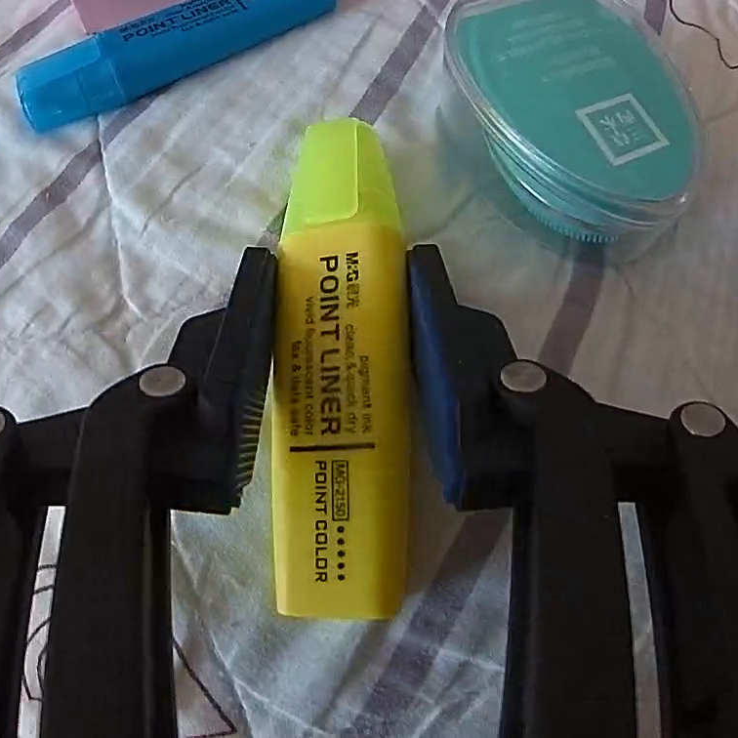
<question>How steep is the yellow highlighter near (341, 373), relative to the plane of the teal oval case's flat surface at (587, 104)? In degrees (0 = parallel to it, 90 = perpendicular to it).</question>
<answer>6 degrees</answer>
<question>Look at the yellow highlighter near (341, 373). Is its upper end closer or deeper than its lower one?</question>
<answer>Deeper</answer>
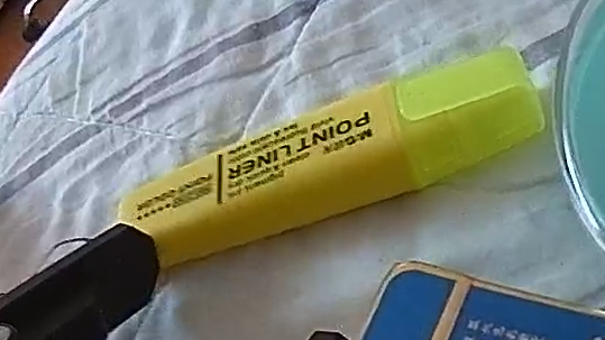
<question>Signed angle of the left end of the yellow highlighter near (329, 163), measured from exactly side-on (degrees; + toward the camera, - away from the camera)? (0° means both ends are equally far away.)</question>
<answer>-16</answer>
